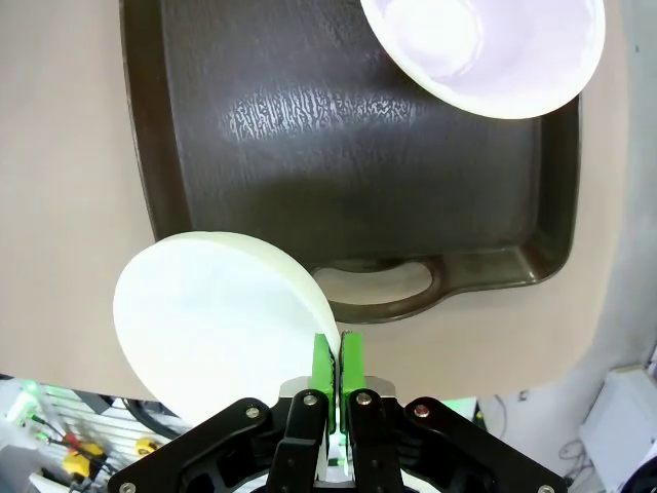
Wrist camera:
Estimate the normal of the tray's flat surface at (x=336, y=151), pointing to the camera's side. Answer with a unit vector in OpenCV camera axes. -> x=-0.05, y=0.39, z=-0.92
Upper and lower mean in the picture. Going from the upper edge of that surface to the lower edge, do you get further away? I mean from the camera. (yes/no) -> yes
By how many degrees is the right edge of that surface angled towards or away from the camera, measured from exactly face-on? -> 2 degrees towards
